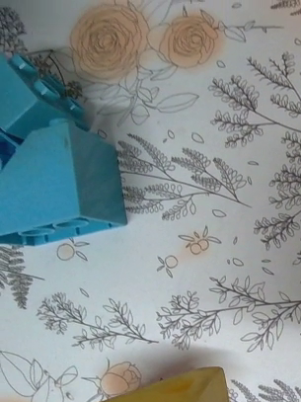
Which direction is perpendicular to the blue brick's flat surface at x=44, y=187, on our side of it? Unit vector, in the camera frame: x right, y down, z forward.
(-0.49, -0.18, -0.85)
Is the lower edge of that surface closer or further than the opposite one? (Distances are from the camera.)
closer
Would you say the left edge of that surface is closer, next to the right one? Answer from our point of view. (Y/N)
N
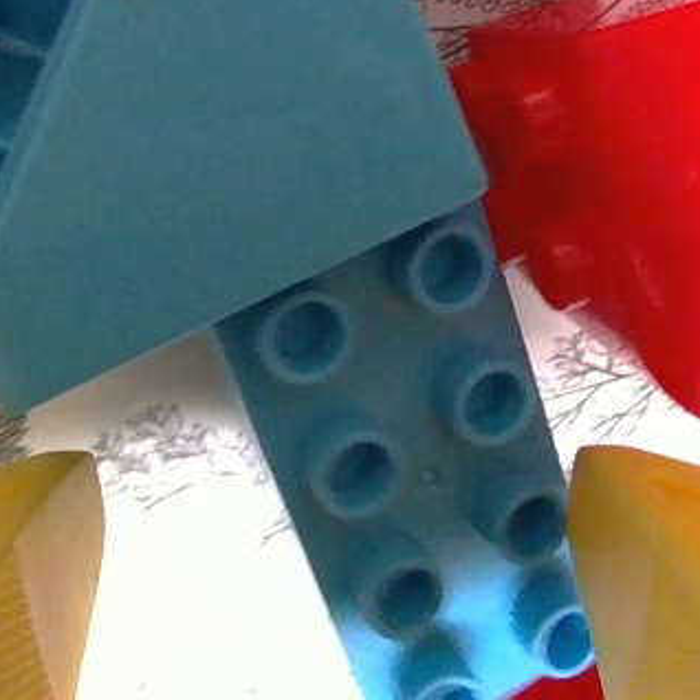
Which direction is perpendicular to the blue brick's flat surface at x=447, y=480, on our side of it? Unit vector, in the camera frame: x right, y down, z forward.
(0.25, 0.41, -0.88)
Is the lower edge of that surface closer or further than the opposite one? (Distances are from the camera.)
further
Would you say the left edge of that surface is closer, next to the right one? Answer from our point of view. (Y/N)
Y
